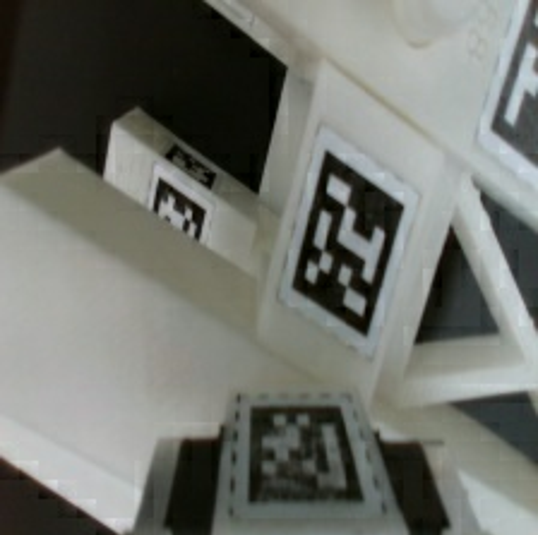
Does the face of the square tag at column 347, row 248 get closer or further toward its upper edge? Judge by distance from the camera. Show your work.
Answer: Normal (right, down, forward): (0.03, 0.28, -0.96)
Result: Closer
